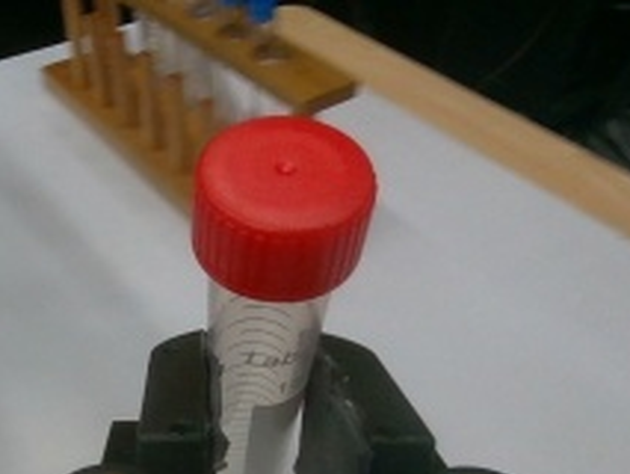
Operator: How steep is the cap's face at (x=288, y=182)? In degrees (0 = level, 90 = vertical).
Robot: 13°
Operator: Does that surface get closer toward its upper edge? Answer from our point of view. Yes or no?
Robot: No
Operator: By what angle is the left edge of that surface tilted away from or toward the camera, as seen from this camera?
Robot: 6° toward the camera
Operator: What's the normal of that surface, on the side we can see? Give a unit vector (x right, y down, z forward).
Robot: [0.11, -0.62, -0.78]
